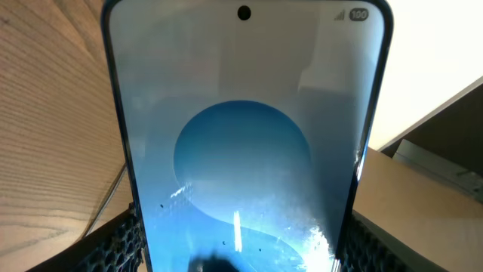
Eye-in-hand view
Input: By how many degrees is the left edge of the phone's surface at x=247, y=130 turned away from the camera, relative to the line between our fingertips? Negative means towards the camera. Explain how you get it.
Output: Normal (right, down, forward): (-0.02, 0.32, -0.95)
Line between the fingertips: (1.00, 0.01, -0.01)
Result: 1
